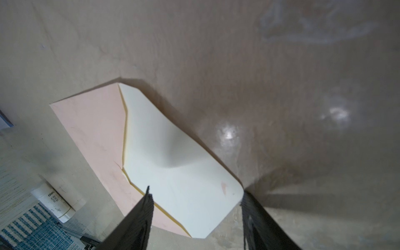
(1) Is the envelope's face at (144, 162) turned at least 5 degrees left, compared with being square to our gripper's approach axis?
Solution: Yes.
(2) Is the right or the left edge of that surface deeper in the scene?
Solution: Left.
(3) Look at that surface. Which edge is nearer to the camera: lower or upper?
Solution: Upper.
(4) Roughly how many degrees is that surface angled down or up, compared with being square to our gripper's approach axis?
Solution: 4 degrees down.
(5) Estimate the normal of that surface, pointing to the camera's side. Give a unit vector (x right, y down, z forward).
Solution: x=-0.36, y=0.48, z=-0.80
